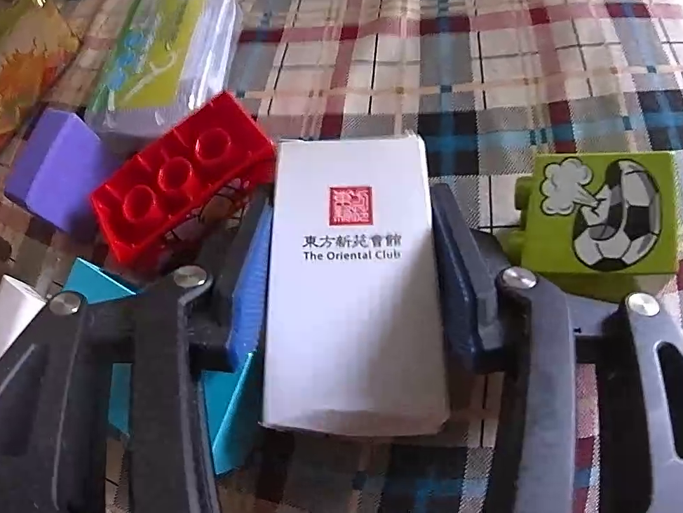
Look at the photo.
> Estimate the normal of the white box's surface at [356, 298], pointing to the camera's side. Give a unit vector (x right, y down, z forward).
(-0.10, -0.29, -0.95)
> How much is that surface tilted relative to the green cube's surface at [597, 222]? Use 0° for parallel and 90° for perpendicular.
19°.
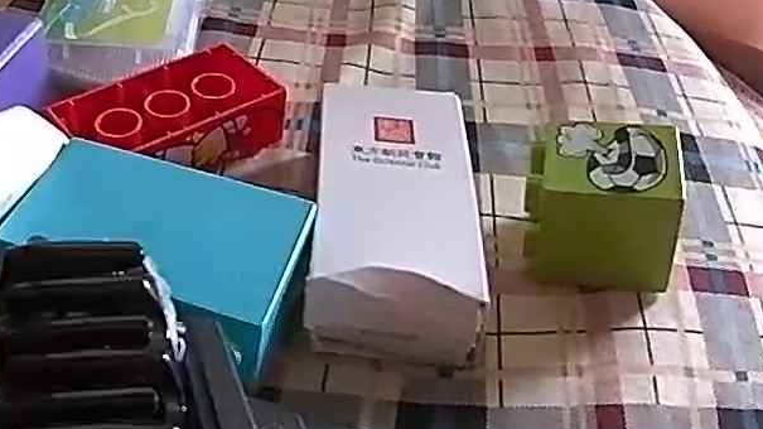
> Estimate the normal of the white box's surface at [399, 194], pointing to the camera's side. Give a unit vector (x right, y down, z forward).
(0.16, -0.73, -0.66)
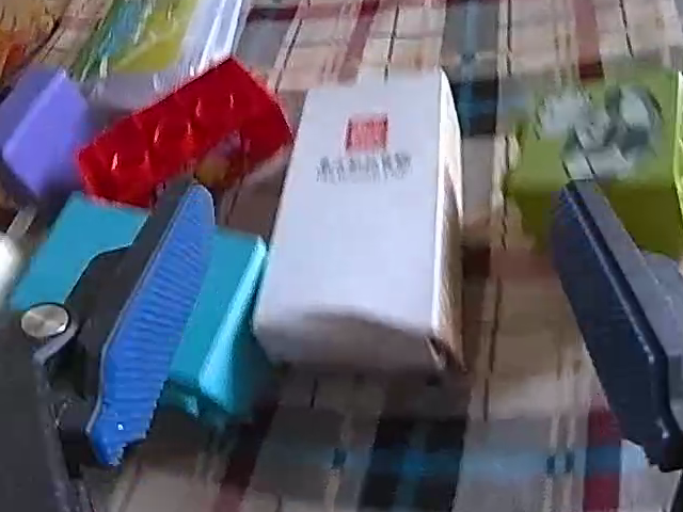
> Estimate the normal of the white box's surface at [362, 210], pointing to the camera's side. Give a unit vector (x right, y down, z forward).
(-0.25, -0.51, -0.82)
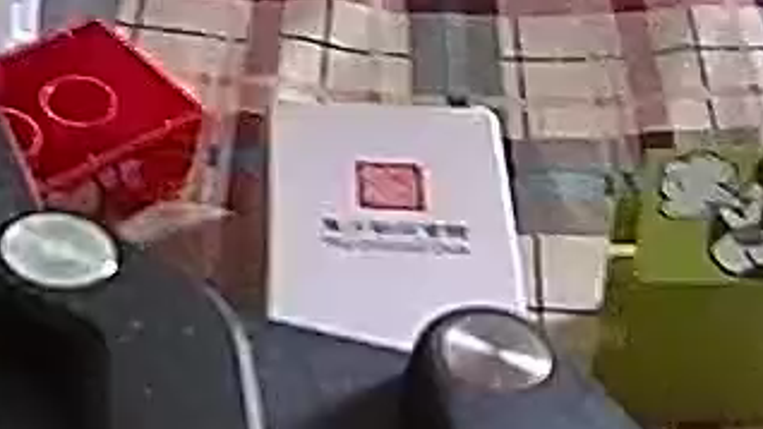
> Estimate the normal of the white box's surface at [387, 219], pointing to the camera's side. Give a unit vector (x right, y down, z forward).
(0.21, -0.72, -0.66)
